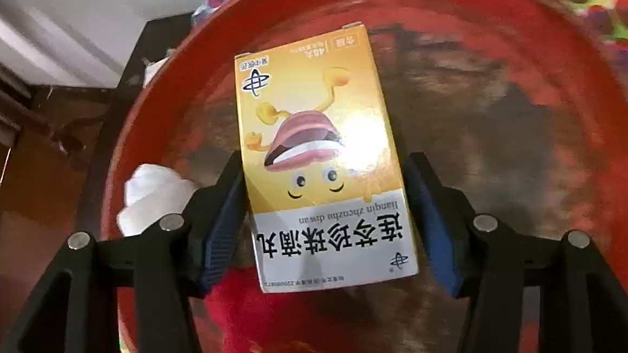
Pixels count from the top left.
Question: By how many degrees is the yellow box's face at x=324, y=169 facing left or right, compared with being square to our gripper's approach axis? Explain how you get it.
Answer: Normal (right, down, forward): x=-0.23, y=-0.01, z=-0.97
Fingers: x=0.03, y=-0.56, z=0.83
Result: 14 degrees left.

